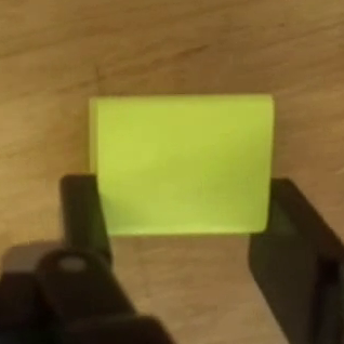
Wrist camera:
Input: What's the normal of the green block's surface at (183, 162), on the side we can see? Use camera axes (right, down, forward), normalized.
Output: x=0.21, y=0.13, z=-0.97
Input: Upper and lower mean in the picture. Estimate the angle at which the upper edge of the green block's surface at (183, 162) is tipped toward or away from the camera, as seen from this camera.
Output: Toward the camera by 7 degrees
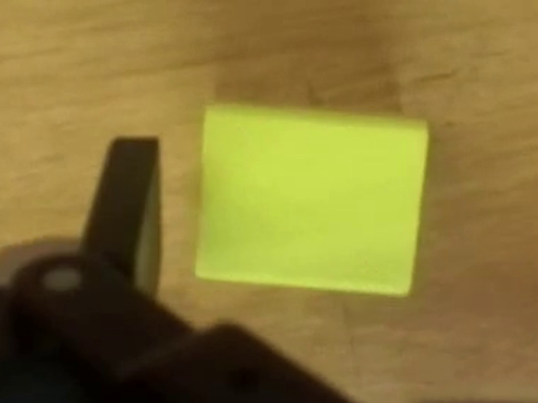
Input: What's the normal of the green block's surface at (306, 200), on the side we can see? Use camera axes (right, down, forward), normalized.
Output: x=-0.01, y=0.30, z=-0.95
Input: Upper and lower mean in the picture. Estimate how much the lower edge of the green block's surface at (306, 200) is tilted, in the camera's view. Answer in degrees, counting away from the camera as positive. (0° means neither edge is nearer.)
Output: 18
